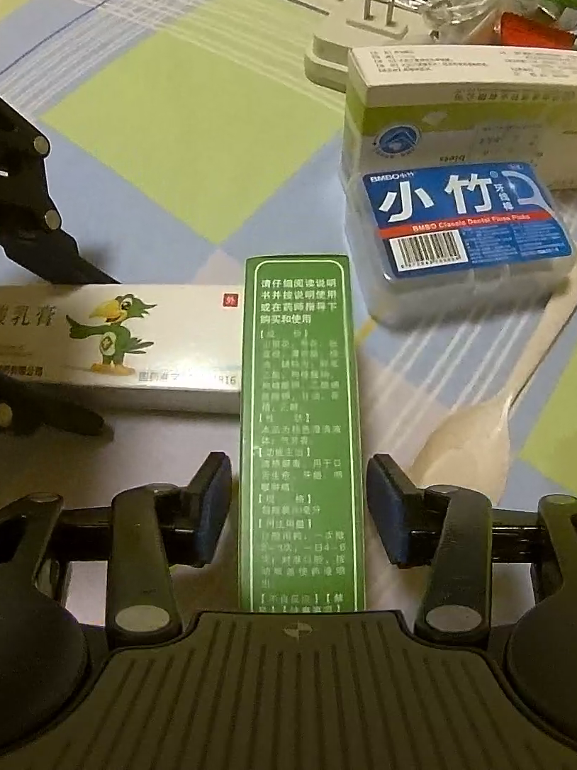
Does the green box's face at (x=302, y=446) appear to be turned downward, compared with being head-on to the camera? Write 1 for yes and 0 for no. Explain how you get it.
Normal (right, down, forward): [-0.03, -0.36, -0.93]
Result: 0
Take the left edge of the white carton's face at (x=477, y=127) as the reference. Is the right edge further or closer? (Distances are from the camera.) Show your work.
Normal (right, down, forward): [0.16, 0.92, -0.36]
Result: further
